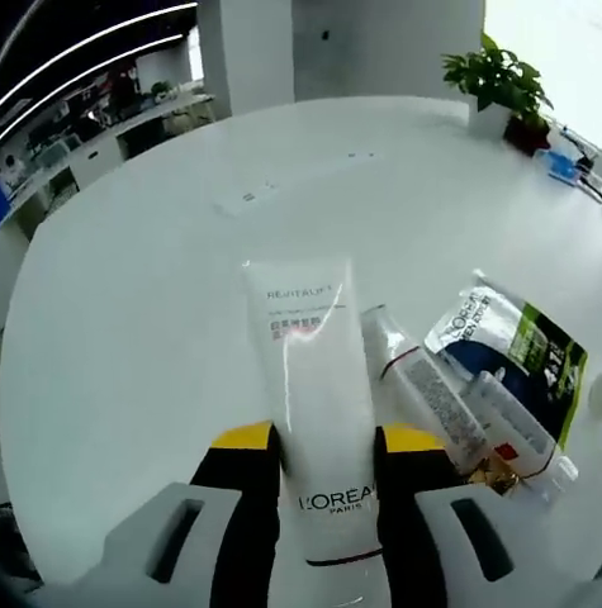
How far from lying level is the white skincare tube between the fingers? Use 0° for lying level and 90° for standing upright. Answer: 27 deg
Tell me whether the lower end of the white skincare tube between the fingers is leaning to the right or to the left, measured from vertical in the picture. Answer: Right
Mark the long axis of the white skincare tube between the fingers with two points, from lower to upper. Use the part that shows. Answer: (346, 563) and (297, 254)
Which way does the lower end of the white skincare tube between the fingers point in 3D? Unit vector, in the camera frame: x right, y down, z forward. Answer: (0.14, 0.97, -0.18)
